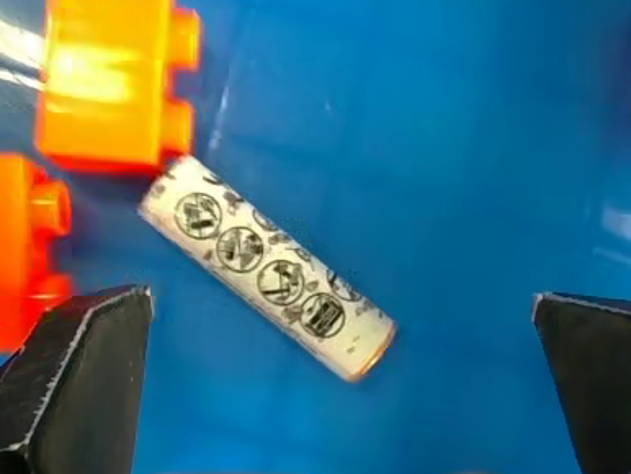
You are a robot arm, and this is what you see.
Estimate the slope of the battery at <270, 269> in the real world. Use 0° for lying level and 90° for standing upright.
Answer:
2°
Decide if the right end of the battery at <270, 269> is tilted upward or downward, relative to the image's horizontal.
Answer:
downward
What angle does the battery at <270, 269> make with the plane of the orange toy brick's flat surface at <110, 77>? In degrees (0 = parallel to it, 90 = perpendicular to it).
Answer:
2°
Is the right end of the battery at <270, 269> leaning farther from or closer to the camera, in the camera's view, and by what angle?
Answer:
2° farther from the camera
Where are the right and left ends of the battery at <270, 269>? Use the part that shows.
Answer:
<380, 357> and <157, 179>
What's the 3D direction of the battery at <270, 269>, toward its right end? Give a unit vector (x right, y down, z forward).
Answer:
x=0.78, y=0.63, z=0.06
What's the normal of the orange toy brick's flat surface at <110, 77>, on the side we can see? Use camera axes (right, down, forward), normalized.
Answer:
x=0.16, y=-0.15, z=-0.98
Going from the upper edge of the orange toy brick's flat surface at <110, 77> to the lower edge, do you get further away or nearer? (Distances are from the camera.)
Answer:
nearer
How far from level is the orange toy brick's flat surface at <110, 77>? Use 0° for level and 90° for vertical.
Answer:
1°
